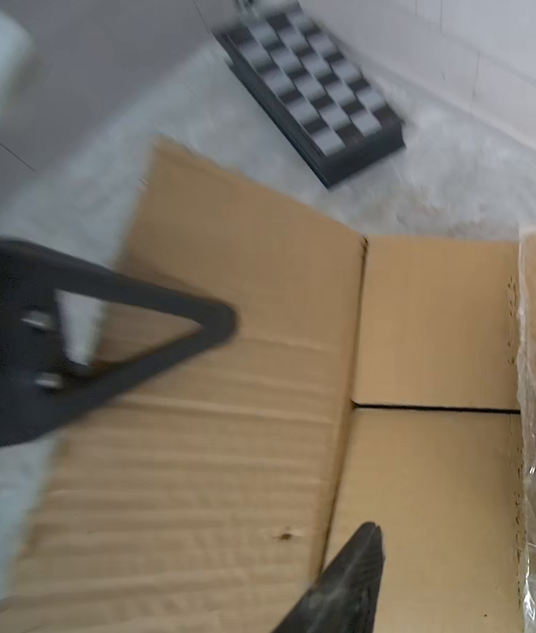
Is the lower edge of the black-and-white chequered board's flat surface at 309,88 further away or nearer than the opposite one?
nearer
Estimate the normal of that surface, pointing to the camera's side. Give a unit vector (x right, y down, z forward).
x=-0.34, y=-0.39, z=-0.85
